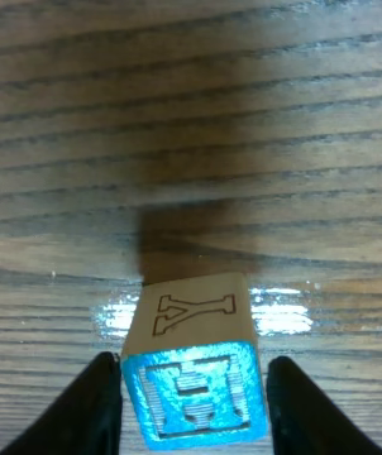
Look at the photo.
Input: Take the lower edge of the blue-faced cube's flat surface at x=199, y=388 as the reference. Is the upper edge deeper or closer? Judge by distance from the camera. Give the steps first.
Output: Normal (right, down, forward): x=-0.06, y=0.25, z=-0.97
Result: Closer.
